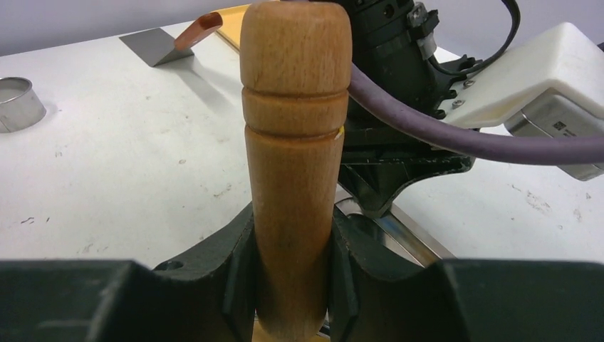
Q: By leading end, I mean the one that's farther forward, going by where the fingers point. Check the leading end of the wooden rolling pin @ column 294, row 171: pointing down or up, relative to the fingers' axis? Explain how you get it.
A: Ends: upper column 296, row 2; lower column 291, row 341
Axis, lower to upper (right, down, forward): [0.03, -0.89, -0.46]
Fingers: [-0.01, -0.77, 0.64]
Result: Up
